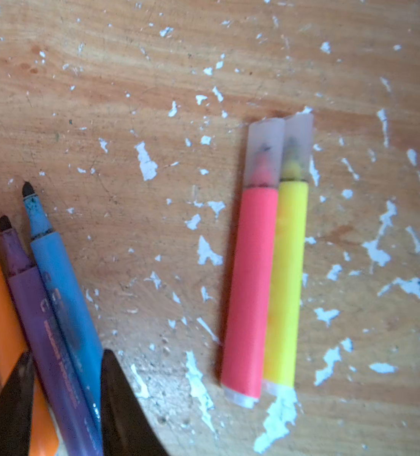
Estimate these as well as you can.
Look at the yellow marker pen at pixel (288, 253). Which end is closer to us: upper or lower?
lower
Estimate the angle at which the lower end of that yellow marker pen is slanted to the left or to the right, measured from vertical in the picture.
5° left
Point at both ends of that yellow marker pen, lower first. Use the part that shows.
(277, 396) and (299, 113)
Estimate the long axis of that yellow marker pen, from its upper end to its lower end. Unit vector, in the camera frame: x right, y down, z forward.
(-0.12, 0.97, -0.20)
